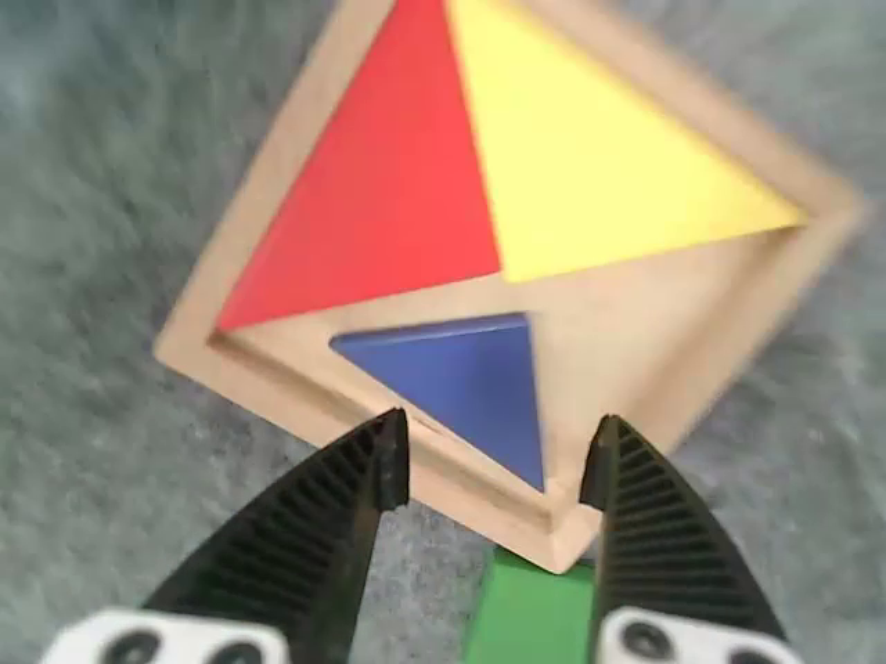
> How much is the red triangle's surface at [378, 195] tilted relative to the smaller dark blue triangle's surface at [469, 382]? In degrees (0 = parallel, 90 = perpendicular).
4 deg
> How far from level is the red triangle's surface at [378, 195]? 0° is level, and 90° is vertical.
2 deg
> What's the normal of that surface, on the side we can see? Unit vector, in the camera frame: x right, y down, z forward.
x=0.05, y=0.30, z=-0.95
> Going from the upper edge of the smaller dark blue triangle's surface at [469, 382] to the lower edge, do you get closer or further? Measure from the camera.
further
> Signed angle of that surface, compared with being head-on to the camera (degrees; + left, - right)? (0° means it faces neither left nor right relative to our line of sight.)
-3
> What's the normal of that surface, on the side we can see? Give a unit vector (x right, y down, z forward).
x=0.00, y=0.36, z=-0.93
